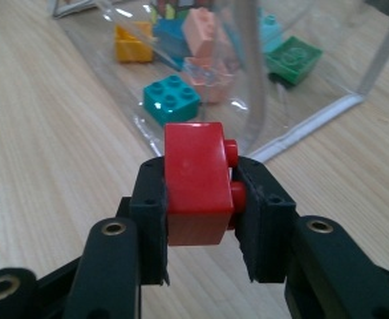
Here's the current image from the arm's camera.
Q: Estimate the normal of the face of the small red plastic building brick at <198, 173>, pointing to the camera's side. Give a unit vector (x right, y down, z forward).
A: (0.03, -0.54, -0.84)
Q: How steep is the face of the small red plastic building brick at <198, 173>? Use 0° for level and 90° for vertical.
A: 8 deg
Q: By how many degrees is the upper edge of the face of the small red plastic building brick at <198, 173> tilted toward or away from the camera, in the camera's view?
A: away from the camera by 30 deg
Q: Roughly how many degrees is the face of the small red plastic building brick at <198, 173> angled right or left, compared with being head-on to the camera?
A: right by 3 deg
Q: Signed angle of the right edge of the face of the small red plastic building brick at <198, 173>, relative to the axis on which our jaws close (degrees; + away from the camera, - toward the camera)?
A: -2
